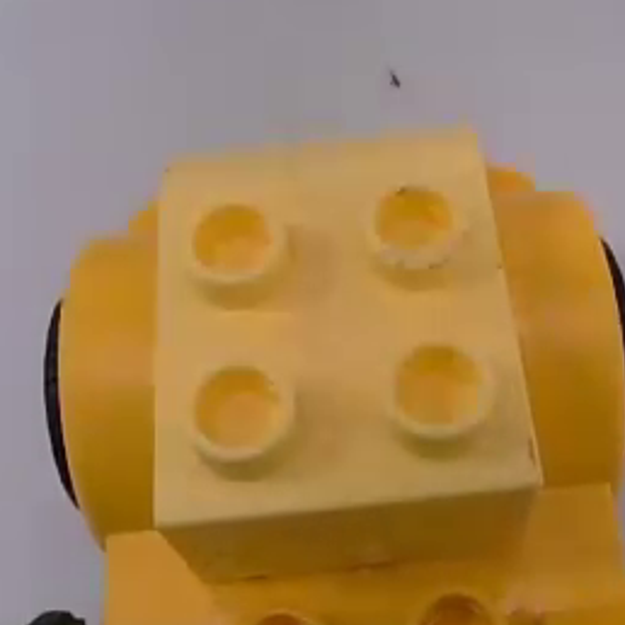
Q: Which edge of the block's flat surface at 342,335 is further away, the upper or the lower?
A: the upper edge
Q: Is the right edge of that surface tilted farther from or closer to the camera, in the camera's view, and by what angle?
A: closer to the camera by 5°
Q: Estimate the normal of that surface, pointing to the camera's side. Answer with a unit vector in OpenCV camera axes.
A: x=-0.11, y=-0.43, z=-0.90
